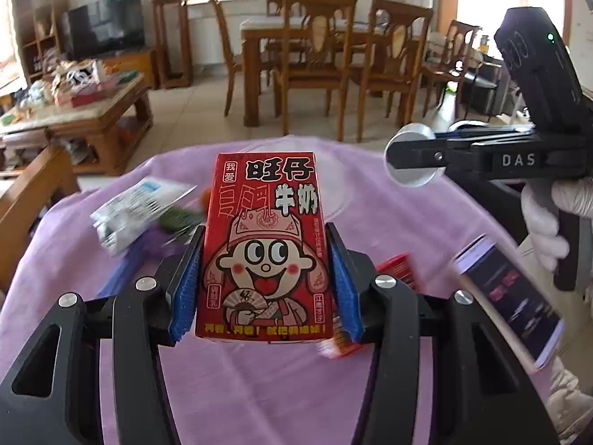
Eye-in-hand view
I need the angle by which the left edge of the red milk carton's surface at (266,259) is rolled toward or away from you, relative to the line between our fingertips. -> 3° away from me
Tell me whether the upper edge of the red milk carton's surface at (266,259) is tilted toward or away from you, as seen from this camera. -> Away from me
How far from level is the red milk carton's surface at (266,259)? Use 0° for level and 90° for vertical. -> 13°
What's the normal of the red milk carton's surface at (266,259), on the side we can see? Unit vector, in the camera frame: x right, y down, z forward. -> [0.06, -0.47, -0.88]
